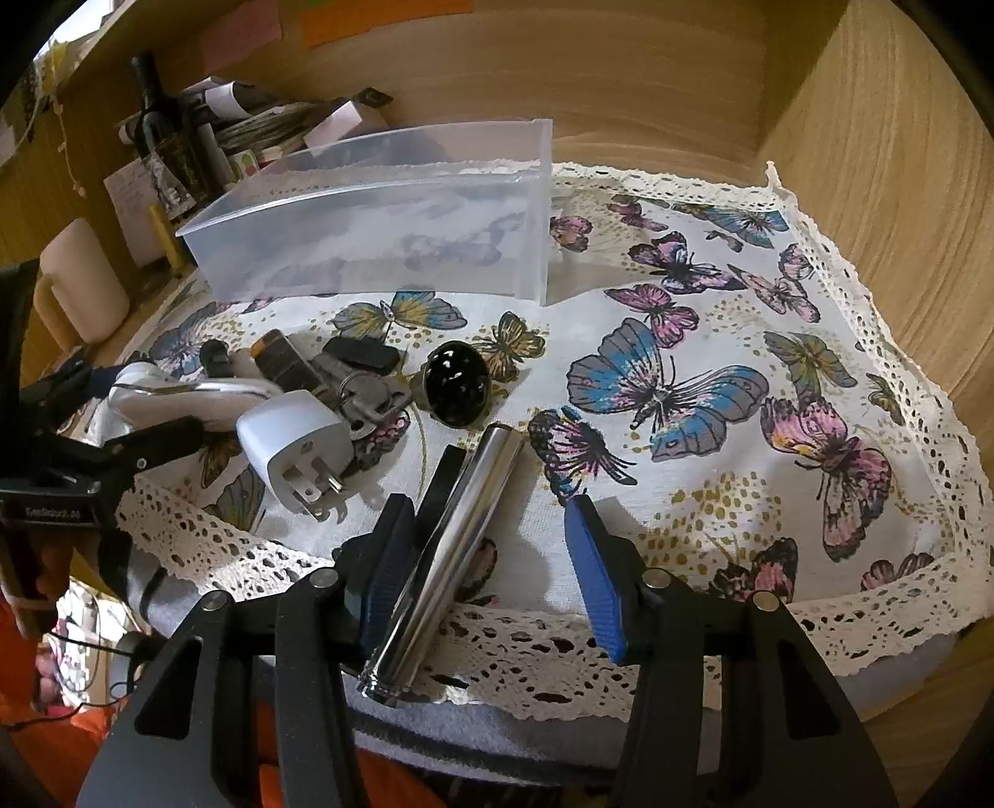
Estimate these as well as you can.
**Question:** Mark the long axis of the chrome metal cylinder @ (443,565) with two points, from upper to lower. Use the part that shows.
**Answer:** (506,425) and (379,702)

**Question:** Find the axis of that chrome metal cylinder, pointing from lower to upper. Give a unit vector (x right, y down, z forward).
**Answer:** (0.35, -0.73, 0.59)

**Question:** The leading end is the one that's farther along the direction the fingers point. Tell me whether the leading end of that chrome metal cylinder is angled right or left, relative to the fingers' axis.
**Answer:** Right

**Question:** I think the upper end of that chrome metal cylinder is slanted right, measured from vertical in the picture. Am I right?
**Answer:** Yes

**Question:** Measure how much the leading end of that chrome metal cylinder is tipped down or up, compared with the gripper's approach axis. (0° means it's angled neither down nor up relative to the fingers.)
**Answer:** Up by 38°

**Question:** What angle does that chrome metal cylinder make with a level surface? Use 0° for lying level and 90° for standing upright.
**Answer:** 1°

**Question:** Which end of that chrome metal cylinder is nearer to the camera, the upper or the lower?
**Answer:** The lower end

